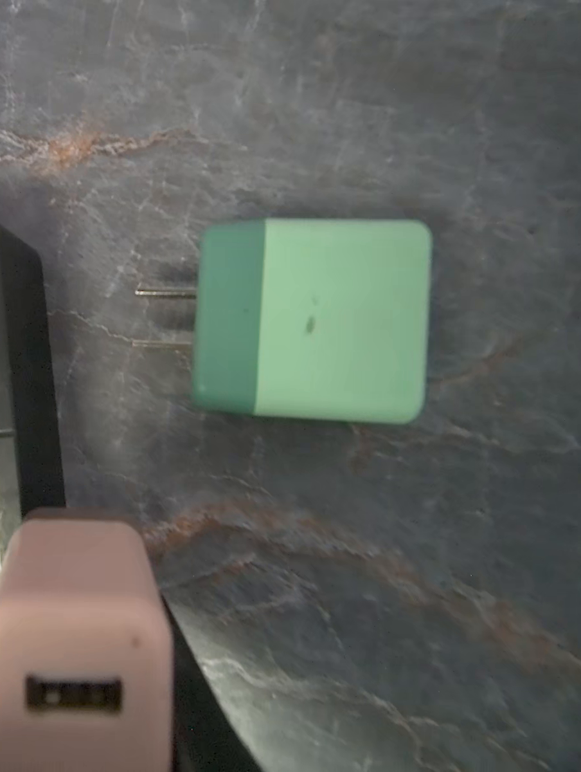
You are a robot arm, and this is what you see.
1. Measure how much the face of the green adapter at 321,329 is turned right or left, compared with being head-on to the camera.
Right by 16°.
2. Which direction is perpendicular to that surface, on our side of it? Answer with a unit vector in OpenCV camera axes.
x=0.22, y=-0.01, z=-0.97
